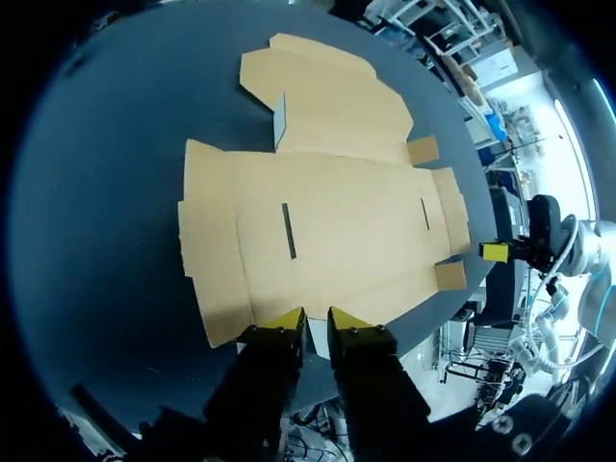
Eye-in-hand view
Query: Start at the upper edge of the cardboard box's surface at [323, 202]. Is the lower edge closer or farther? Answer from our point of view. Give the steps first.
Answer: Normal (right, down, forward): [0.40, -0.14, -0.90]
Result: Closer.
